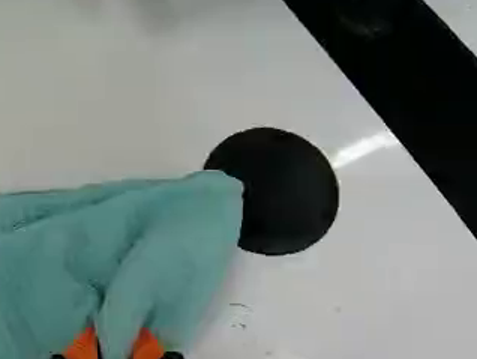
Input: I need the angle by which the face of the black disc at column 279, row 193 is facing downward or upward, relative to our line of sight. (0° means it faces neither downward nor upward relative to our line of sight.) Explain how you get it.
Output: Normal (right, down, forward): [0.28, -0.46, -0.84]
Result: 27° up
